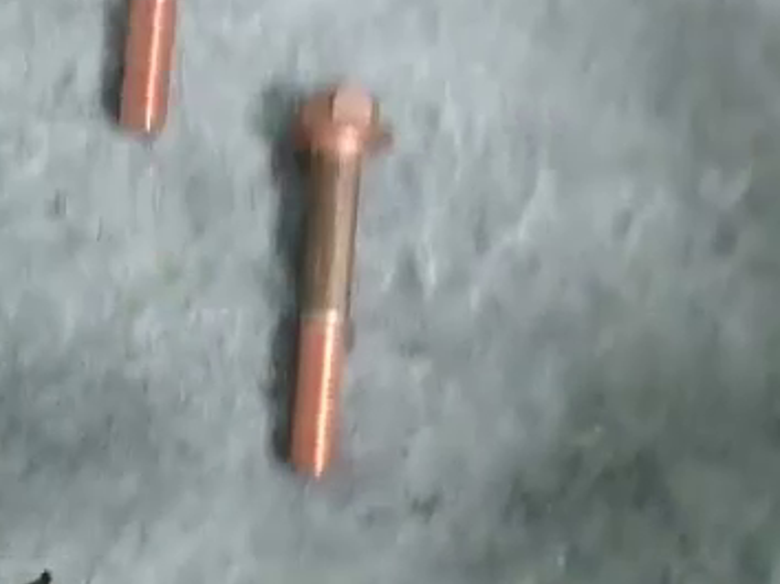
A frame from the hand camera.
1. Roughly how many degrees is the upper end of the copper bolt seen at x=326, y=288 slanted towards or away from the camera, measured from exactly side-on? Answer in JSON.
{"direction": "away", "degrees": 13}
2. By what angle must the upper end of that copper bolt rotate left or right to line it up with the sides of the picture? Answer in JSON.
{"turn": "left", "degrees": 6}
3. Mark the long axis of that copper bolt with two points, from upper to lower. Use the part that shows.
x=346, y=86 and x=308, y=476
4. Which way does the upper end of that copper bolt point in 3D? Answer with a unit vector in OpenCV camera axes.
x=0.07, y=-0.97, z=0.22
